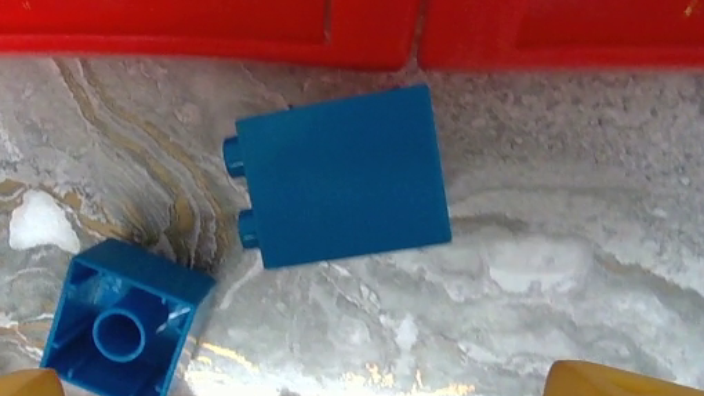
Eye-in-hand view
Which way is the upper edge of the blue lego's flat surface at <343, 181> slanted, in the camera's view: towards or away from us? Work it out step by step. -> Normal (right, down, forward): x=-0.04, y=0.17, z=-0.98
Result: towards
